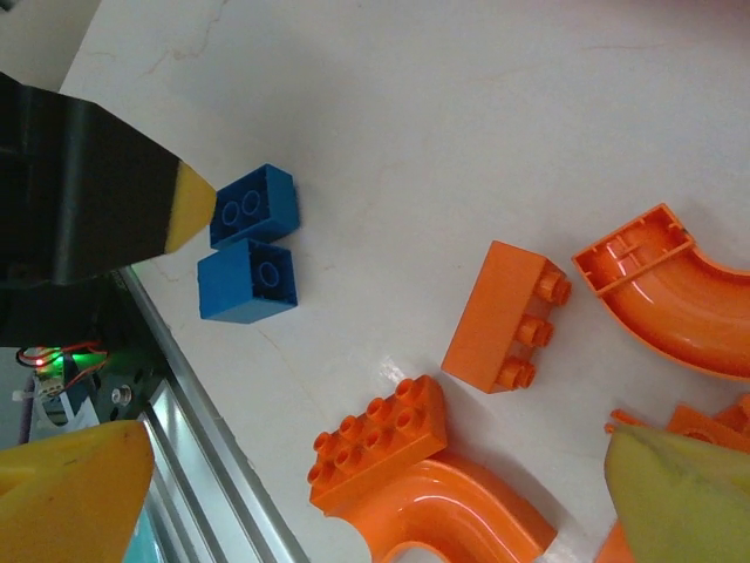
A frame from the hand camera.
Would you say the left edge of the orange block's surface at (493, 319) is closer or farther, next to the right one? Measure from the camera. farther
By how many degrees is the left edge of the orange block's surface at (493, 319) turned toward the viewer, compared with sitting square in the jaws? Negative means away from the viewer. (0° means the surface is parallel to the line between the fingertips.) -33
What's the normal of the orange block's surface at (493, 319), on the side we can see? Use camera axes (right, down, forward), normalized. (-0.54, -0.15, -0.83)
